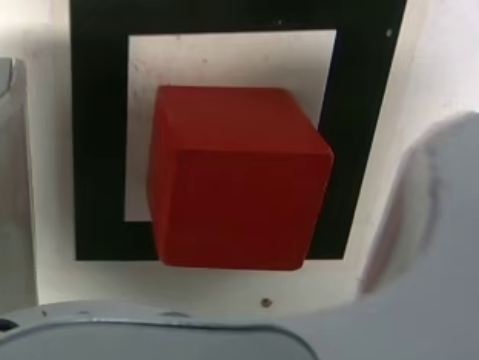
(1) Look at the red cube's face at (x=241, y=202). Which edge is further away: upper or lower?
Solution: the lower edge
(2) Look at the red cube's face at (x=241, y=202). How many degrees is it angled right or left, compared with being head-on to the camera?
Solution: 15° right
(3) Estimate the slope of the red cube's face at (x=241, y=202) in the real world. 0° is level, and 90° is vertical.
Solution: 3°
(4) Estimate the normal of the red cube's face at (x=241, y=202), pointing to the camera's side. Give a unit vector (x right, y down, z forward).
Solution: [0.23, 0.51, -0.83]
